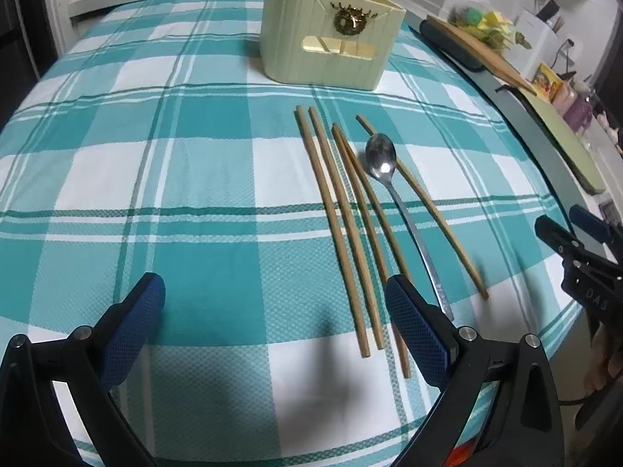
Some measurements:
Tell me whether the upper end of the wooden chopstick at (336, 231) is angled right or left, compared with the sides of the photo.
left
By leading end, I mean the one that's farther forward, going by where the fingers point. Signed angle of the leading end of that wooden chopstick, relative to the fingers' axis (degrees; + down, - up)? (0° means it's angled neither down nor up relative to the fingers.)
-41
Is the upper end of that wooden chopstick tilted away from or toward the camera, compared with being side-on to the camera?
away
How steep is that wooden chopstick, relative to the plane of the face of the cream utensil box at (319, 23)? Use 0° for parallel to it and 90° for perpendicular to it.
90 degrees
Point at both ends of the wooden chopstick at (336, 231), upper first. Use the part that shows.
(296, 106) and (366, 357)
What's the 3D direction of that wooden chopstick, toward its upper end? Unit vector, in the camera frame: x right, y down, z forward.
x=-0.21, y=-0.88, z=0.42
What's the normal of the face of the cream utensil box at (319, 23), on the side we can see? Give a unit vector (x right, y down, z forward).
x=0.21, y=0.88, z=-0.42
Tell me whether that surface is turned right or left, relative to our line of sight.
right
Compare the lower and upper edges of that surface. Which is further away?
lower
